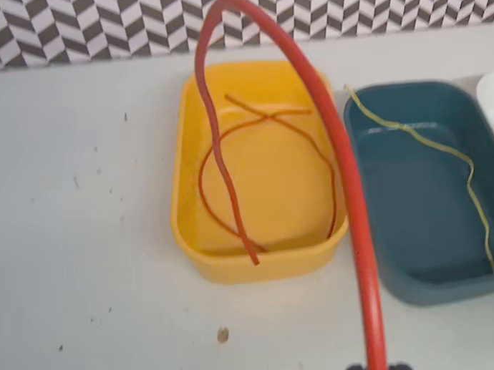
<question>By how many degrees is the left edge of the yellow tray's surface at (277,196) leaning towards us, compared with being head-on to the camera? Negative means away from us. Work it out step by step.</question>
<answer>Normal (right, down, forward): [-0.06, -0.60, -0.79]
Result: -1</answer>
